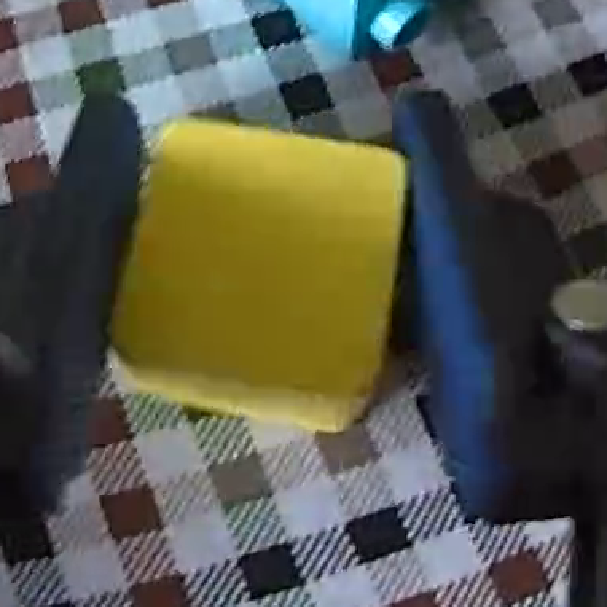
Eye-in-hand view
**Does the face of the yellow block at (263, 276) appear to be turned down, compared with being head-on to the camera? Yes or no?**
no

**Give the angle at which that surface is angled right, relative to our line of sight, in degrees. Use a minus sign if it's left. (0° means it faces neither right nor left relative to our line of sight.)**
-3

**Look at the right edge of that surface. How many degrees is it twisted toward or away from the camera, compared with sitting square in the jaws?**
4° toward

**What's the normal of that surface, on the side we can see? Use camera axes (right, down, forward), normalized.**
[-0.01, -0.15, -0.99]

